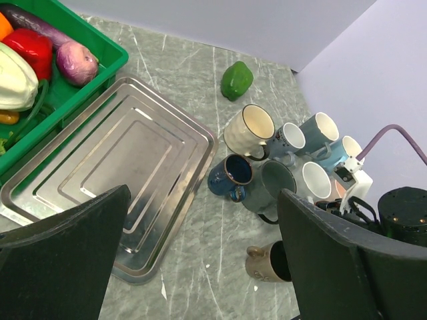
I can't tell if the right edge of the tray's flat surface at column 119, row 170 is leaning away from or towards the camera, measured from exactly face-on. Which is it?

Away

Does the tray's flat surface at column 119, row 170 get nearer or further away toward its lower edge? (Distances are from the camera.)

Nearer

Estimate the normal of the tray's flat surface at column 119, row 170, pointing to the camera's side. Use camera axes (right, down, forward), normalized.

[0.49, -0.44, -0.76]

